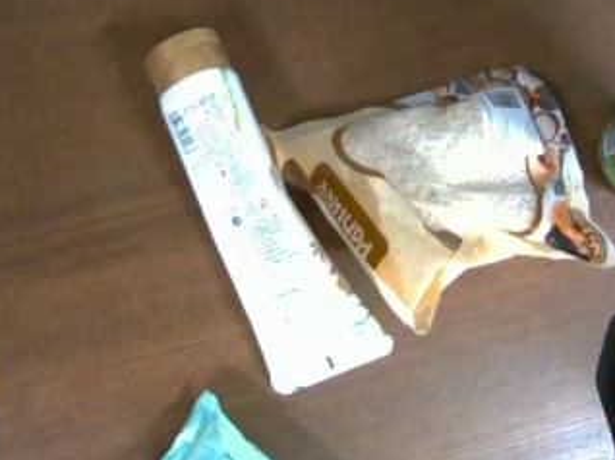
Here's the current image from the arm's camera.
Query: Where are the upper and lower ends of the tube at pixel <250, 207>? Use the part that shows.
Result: <171, 38> and <332, 383>
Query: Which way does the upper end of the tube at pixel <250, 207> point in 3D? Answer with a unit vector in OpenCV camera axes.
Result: [-0.43, -0.90, 0.00]
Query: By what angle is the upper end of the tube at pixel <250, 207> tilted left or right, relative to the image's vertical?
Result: Left by 25°
